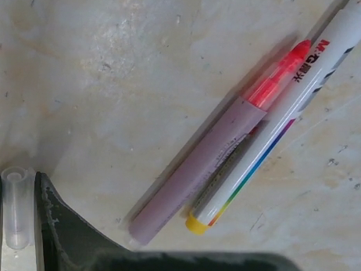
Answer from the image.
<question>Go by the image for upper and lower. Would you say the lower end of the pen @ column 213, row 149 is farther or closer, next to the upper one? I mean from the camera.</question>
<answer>Farther</answer>
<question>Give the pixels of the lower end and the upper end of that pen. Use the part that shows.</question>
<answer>column 134, row 238 and column 308, row 41</answer>
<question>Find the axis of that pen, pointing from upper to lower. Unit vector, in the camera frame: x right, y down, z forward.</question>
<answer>(-0.58, 0.78, 0.22)</answer>
